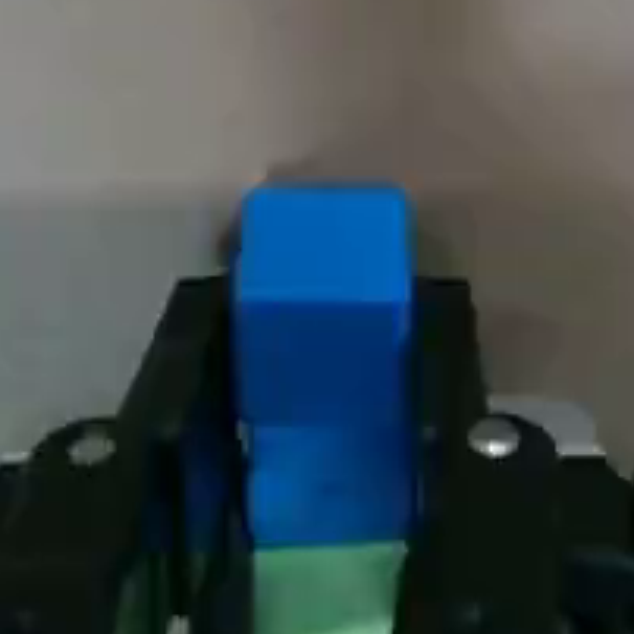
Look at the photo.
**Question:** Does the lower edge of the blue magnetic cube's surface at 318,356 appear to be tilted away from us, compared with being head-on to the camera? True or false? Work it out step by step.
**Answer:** Normal (right, down, forward): (-0.06, 0.49, -0.87)
Result: true

